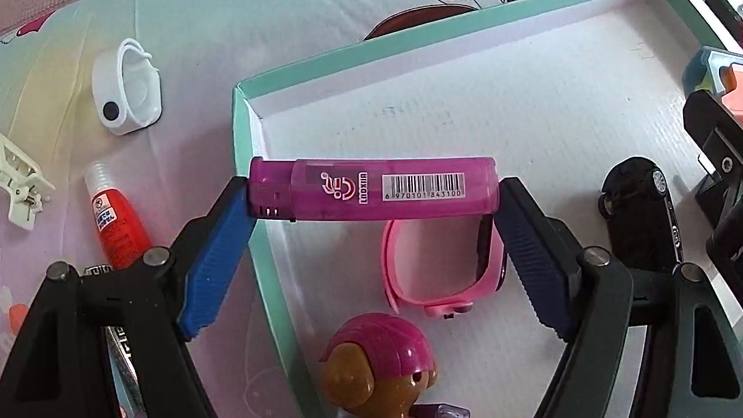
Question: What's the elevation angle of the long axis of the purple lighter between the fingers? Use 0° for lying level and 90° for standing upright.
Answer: 4°.

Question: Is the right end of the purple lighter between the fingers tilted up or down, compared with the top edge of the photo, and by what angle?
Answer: Up by 2°.

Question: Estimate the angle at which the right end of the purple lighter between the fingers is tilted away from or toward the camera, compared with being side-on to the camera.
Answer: Away from the camera by 2°.

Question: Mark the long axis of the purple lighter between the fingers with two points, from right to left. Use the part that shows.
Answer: (x=498, y=183) and (x=248, y=191)

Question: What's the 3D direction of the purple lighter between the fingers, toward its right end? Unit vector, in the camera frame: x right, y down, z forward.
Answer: (1.00, -0.03, 0.03)

